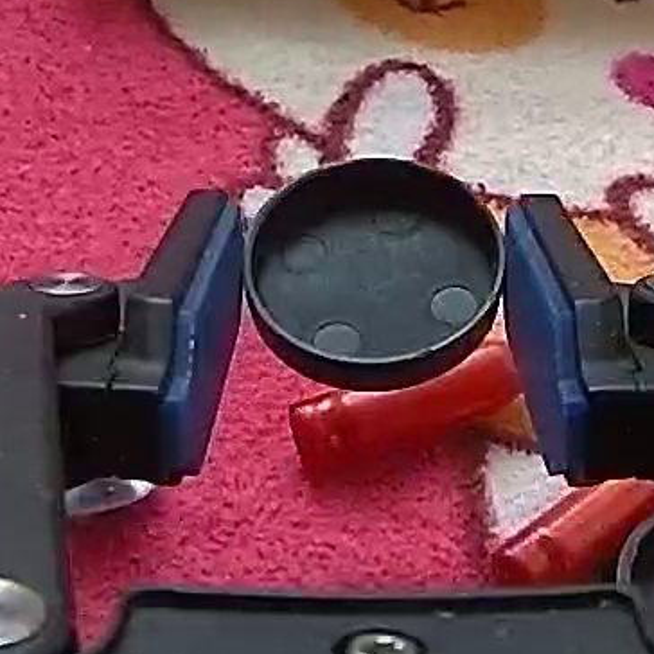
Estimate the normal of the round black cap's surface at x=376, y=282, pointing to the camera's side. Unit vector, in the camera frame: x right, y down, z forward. (-0.05, -0.59, -0.81)
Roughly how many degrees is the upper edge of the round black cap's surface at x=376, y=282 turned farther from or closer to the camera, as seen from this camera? farther by 38 deg
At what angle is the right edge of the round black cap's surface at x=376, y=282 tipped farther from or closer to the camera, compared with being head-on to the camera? closer by 2 deg
